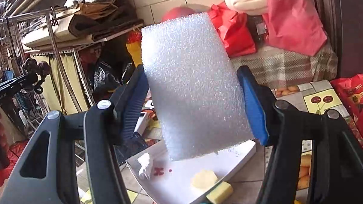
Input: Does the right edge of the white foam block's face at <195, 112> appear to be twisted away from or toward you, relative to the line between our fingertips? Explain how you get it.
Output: Normal (right, down, forward): [-0.21, -0.09, -0.97]
Line between the fingertips: [1.00, 0.02, -0.06]
Result: Toward me.
